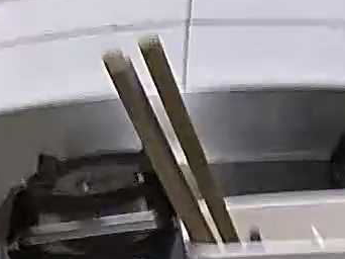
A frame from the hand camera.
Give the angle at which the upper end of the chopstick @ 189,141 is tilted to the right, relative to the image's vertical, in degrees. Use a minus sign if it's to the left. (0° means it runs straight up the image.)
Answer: -23
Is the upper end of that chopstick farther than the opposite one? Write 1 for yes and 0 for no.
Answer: 0
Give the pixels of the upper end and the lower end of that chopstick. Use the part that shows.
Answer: 147,38 and 233,244
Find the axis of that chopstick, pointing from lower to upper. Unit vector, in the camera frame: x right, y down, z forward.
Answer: (-0.36, -0.80, -0.48)
